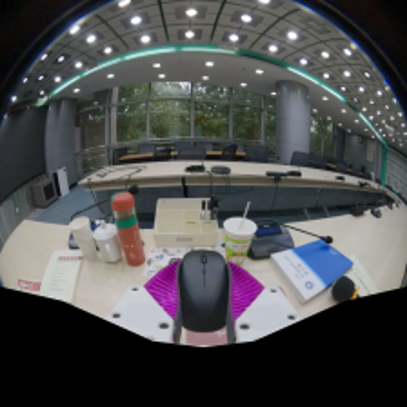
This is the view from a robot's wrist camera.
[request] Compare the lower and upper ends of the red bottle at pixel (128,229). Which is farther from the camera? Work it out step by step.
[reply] Ends: lower (137,266); upper (121,193)
Axis, upper to lower (right, down, forward): [-0.01, 0.94, 0.35]
Result: Lower
